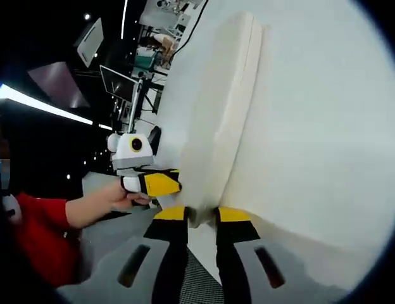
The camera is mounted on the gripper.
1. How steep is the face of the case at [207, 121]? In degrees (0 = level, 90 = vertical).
4°
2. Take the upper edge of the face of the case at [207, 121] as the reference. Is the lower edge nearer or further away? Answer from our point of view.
Nearer
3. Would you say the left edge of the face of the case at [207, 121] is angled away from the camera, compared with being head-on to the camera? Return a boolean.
True
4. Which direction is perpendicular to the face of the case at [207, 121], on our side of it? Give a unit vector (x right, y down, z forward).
(-0.84, -0.10, -0.53)
